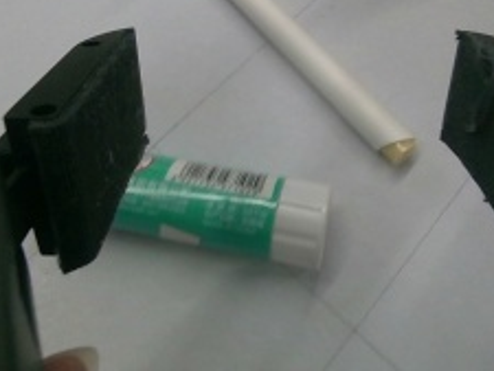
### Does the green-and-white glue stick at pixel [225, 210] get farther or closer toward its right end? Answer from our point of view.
Closer.

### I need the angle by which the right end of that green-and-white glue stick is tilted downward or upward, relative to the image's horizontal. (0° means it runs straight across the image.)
Downward by 14 degrees.

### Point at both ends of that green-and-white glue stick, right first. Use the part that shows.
[326, 235] and [123, 185]

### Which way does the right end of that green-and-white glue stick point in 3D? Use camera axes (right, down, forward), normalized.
[0.95, 0.22, -0.20]

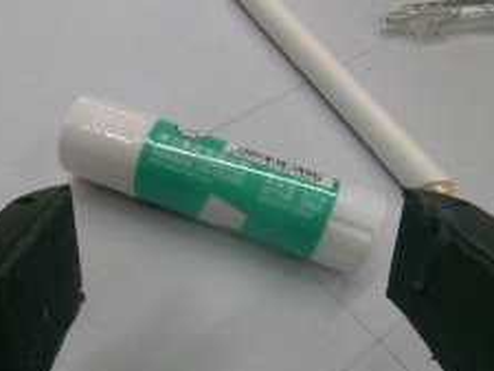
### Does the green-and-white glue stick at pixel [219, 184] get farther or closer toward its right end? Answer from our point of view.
Closer.

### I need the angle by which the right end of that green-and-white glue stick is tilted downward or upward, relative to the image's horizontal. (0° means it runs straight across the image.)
Downward by 20 degrees.

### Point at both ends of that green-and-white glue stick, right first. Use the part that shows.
[375, 239] and [61, 128]

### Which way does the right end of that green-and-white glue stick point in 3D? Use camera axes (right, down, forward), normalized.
[0.94, 0.33, -0.09]

